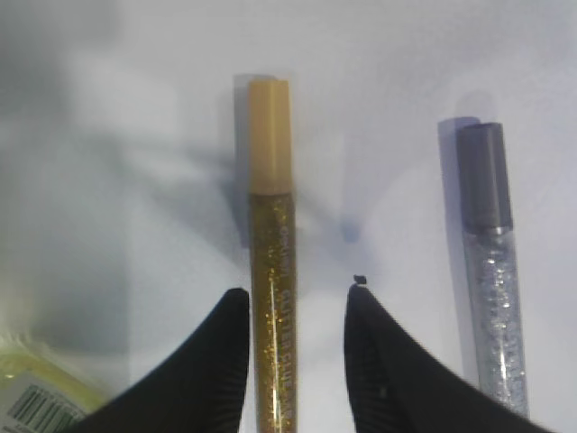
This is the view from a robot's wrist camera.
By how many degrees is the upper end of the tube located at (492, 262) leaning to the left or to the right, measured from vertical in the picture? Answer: 5 deg left
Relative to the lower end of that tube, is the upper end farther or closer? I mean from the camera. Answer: closer
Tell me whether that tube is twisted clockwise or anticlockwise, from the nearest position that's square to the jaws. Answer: anticlockwise
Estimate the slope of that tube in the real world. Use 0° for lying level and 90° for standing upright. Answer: 1 deg
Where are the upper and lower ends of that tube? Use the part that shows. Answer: (480, 124) and (505, 414)
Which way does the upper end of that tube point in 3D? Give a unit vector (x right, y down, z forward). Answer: (-0.19, -0.94, -0.27)
